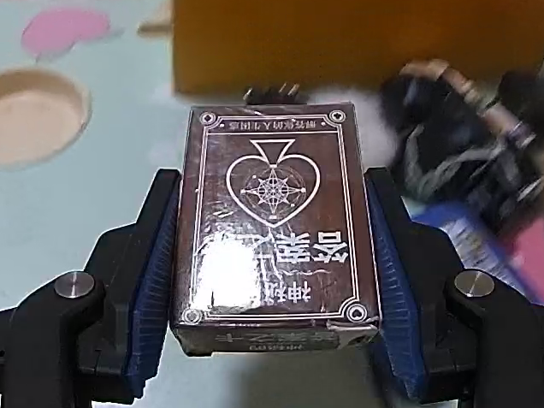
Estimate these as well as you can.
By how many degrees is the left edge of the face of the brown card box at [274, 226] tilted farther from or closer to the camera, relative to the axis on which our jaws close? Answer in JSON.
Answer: {"direction": "farther", "degrees": 2}
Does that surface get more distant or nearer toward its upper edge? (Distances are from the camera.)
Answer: More distant
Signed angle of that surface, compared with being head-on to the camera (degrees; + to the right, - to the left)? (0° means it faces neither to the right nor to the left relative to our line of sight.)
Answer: -1
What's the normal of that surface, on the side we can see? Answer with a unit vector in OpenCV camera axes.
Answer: (-0.03, -0.50, -0.86)
